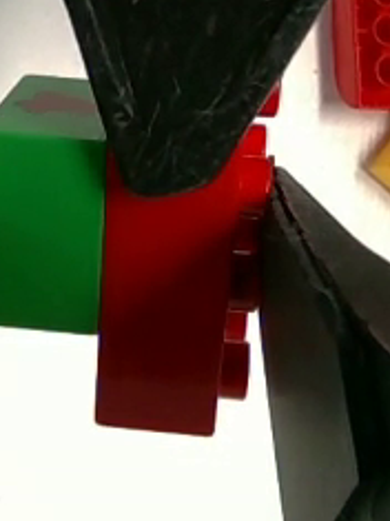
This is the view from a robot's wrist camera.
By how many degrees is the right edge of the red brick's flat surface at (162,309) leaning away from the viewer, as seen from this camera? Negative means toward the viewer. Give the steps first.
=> Normal (right, down, forward): [-0.02, 0.46, -0.89]
Result: -3
